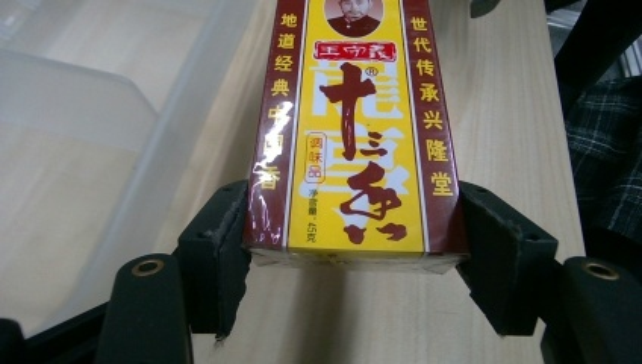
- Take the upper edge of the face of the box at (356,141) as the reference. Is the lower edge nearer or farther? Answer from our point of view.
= Nearer.
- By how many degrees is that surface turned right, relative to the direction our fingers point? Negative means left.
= -2
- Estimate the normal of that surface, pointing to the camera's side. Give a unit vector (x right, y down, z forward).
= [-0.02, -0.41, -0.91]
